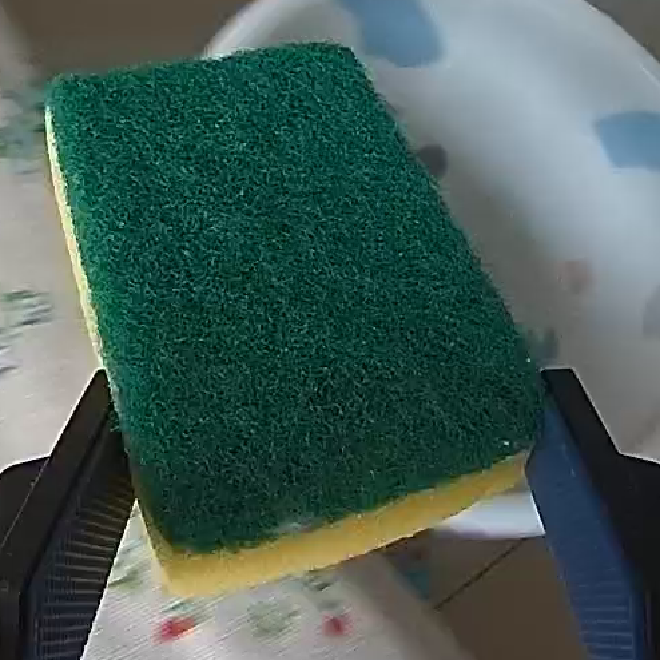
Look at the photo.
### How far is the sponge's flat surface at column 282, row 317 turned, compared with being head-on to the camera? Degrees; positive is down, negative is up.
-31

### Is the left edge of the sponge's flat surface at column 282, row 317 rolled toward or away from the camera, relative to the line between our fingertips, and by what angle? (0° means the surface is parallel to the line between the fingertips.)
7° toward.

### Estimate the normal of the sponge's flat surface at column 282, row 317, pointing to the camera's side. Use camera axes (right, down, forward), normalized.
[0.12, -0.50, -0.86]

